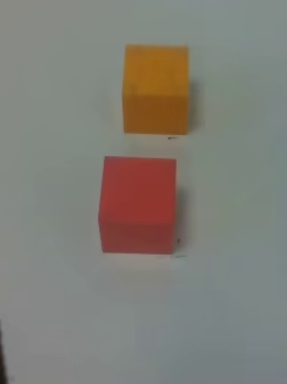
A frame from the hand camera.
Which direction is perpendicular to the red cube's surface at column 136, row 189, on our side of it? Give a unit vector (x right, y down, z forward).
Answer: (0.02, -0.51, -0.86)
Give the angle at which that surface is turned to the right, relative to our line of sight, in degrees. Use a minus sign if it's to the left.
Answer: 1
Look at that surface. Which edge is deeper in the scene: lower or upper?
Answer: Upper.
